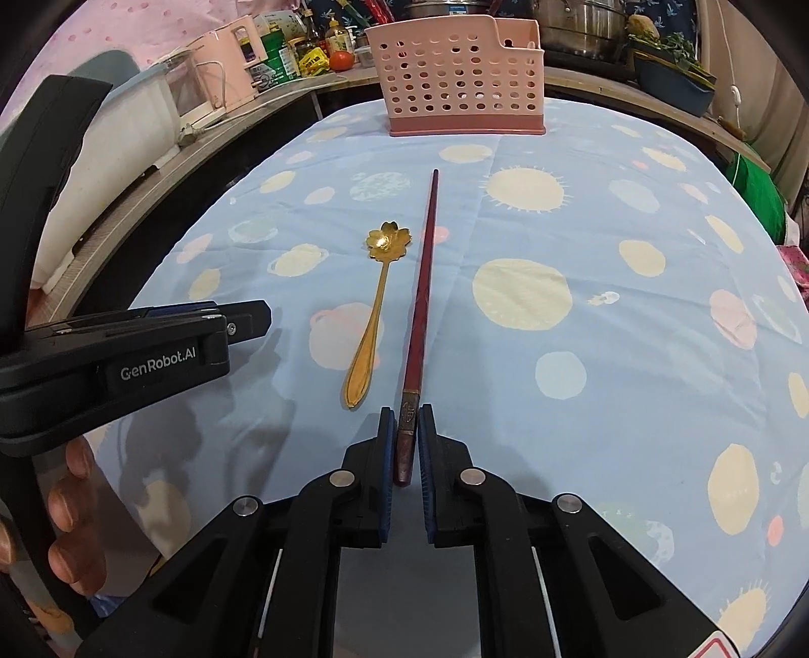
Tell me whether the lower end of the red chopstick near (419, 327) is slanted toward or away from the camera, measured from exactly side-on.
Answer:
toward
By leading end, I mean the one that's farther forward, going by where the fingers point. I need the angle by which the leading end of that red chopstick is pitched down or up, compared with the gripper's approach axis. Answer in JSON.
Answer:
{"direction": "up", "degrees": 42}
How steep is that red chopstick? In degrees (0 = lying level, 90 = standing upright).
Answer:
1 degree
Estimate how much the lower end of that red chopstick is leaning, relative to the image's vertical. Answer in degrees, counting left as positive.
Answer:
6
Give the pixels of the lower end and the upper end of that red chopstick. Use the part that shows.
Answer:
(400, 486) and (436, 169)
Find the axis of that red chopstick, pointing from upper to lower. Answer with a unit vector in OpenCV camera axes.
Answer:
x=-0.12, y=0.81, z=-0.58
